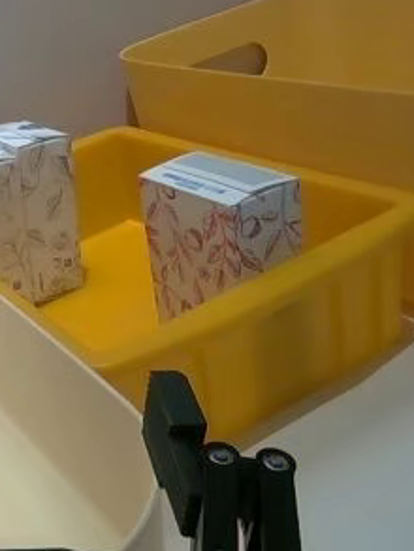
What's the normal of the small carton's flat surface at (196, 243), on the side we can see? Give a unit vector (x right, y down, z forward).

x=-0.74, y=0.41, z=-0.54

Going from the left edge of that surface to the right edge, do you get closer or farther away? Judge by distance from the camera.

Closer.

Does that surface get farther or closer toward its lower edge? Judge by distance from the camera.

Farther.

